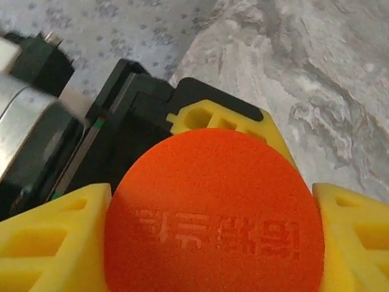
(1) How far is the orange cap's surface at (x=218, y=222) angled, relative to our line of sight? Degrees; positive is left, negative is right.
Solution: 1
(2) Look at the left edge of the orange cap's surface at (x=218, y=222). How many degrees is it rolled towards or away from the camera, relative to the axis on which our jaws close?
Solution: 2° away
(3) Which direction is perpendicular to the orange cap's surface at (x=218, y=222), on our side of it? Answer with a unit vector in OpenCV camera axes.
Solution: [-0.08, -0.27, -0.96]
